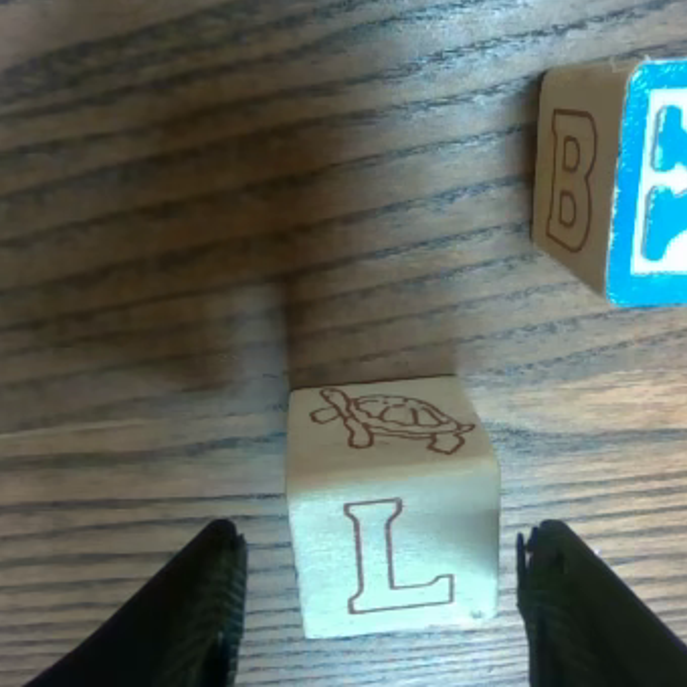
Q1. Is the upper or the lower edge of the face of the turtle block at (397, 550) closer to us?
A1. Upper

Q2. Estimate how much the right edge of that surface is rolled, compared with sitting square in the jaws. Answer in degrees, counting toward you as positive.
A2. -4

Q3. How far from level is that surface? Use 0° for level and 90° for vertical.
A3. 1 deg

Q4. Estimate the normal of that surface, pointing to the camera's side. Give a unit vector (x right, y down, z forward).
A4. [0.02, 0.35, -0.94]

